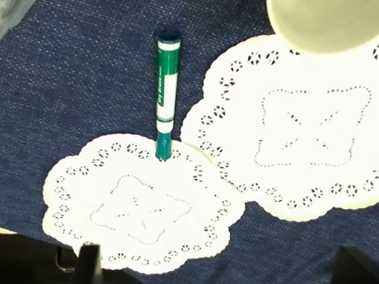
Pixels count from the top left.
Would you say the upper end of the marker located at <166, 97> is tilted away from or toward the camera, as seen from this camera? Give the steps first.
Ends: upper <170, 30>; lower <162, 160>
Axis, lower to upper (right, down, forward): [0.08, -0.77, -0.63]
Result: Toward.

